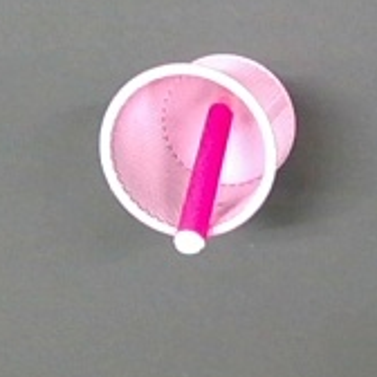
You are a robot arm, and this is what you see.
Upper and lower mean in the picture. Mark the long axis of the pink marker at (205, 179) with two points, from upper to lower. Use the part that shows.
(223, 104) and (186, 254)

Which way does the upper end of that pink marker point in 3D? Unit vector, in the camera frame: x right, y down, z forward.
[0.19, -0.74, 0.65]

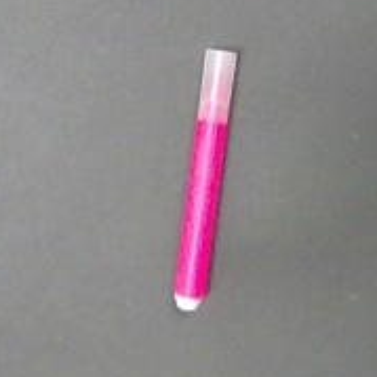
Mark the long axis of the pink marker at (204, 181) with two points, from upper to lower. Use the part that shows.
(222, 50) and (187, 311)

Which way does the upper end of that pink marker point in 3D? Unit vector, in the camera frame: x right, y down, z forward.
[0.13, -0.98, -0.13]

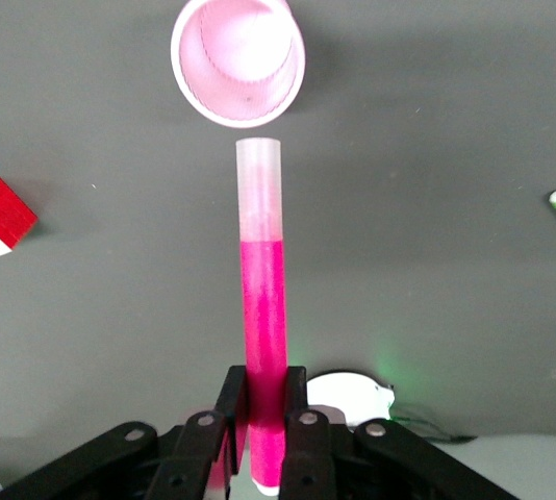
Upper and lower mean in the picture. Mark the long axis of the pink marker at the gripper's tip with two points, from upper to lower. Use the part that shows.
(259, 138) and (268, 495)

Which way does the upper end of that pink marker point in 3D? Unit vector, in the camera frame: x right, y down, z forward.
[-0.02, -1.00, -0.06]

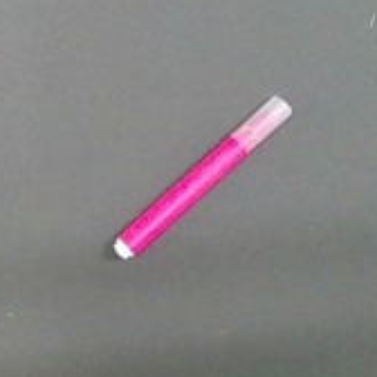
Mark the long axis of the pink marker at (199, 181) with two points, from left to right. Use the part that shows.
(118, 255) and (286, 102)

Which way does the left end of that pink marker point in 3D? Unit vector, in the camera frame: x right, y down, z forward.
[-0.72, 0.68, -0.13]

